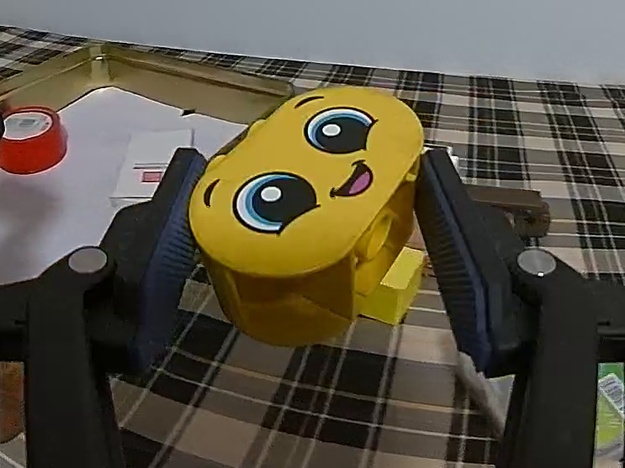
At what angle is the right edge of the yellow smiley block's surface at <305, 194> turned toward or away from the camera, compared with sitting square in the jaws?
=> toward by 3 degrees
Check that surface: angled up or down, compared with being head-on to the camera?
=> up
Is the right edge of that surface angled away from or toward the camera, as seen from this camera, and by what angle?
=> toward by 4 degrees
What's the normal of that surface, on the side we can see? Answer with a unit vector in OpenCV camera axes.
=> [-0.04, -0.62, -0.78]
